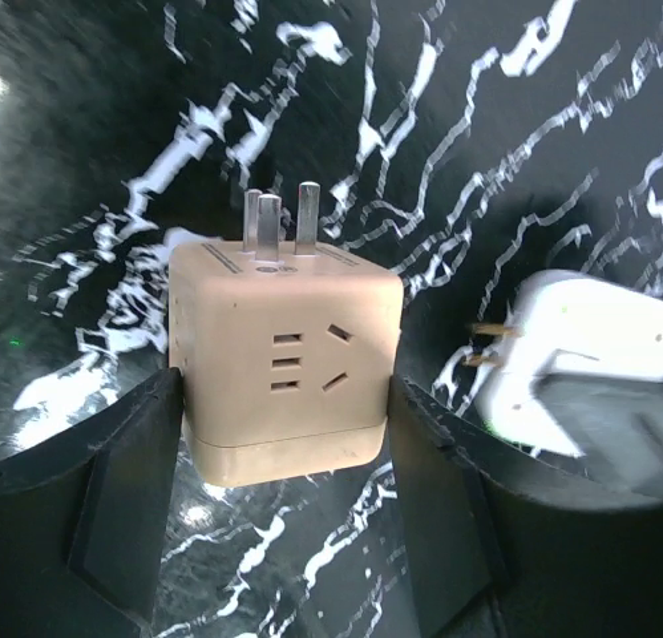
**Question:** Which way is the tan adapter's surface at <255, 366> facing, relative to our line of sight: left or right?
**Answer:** Right.

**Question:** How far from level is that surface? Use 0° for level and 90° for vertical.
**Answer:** 1 degree.

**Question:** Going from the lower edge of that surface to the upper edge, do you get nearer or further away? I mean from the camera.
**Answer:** Nearer.

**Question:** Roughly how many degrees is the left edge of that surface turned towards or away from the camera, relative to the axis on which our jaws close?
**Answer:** 20 degrees towards.

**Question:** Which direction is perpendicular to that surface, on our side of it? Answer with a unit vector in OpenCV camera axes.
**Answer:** [0.40, 0.32, -0.86]

